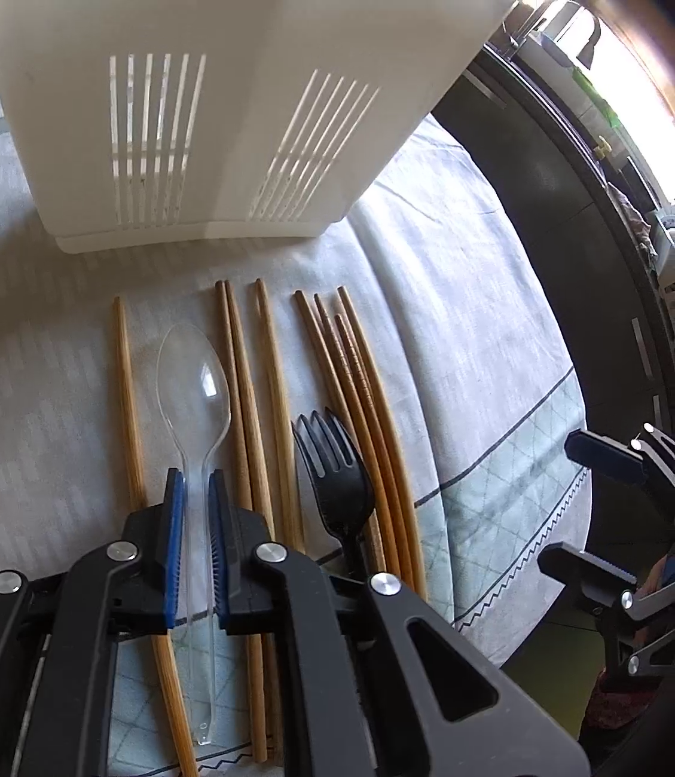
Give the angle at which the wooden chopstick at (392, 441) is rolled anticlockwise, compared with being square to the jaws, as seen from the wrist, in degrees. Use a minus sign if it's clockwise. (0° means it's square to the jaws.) 17
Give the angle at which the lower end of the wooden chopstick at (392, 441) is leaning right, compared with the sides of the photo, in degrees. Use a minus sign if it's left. 15
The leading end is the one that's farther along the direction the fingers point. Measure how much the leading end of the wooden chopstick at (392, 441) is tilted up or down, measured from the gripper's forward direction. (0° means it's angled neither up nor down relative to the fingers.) 64 degrees up.
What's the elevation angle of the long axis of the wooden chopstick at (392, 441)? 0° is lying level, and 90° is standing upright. 1 degree.
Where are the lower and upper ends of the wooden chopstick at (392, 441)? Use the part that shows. (421, 601) and (338, 287)
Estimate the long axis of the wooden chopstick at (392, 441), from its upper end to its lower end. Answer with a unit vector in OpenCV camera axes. [0.31, 0.95, -0.08]
